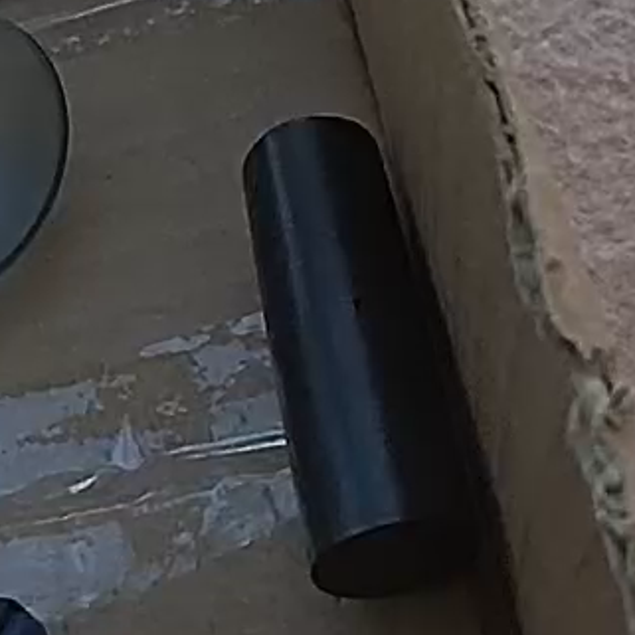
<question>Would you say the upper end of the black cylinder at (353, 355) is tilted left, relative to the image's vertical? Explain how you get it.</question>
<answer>Ends: upper (307, 117); lower (401, 593)
Result: Yes.</answer>
